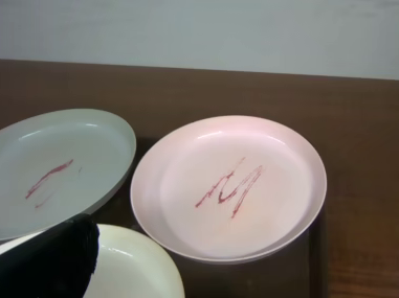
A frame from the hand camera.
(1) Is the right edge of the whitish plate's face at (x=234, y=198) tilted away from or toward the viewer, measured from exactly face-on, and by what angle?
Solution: 4° toward the viewer.
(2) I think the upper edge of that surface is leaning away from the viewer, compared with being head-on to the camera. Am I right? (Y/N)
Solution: Y
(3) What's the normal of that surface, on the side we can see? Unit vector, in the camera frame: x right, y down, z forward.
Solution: x=-0.11, y=-0.73, z=-0.67
